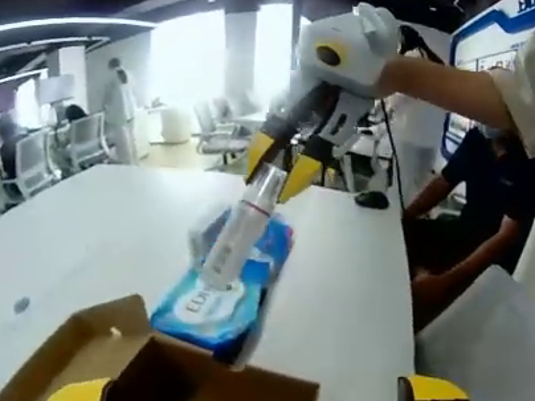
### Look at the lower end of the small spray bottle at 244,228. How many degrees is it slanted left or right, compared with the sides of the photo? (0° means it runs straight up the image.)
29 deg left

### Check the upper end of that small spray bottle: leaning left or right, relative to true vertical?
right

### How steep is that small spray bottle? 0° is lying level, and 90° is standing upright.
54 deg

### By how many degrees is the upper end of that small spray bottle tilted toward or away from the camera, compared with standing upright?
23 deg away

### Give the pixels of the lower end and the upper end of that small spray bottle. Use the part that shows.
210,288 and 278,168

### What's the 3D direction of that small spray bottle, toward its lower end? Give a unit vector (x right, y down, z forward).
[-0.49, 0.87, -0.04]

